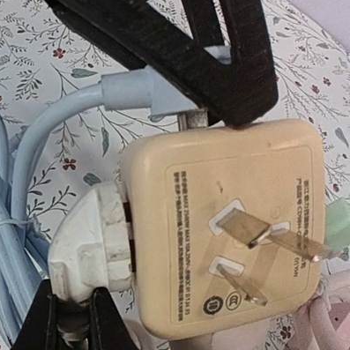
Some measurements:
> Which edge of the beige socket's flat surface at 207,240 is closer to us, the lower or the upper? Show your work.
Normal (right, down, forward): [0.19, 0.08, -0.98]
Result: The upper edge
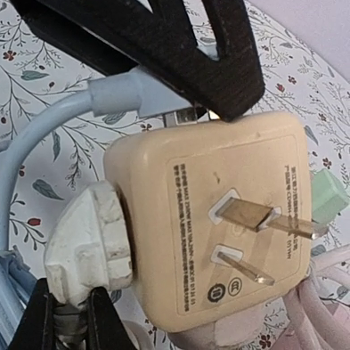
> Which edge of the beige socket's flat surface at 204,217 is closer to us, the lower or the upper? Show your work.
Normal (right, down, forward): [0.34, 0.09, -0.94]
Result: The upper edge
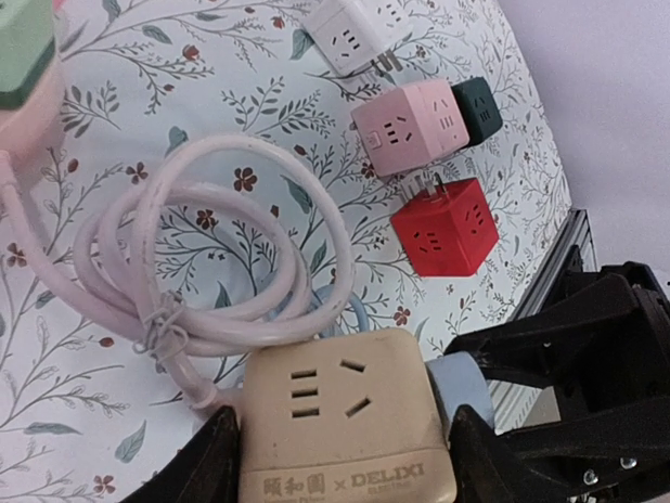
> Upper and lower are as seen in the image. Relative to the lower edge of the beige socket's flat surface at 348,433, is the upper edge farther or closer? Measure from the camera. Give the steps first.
Normal (right, down, forward): [-0.13, -0.77, -0.63]
Result: Farther
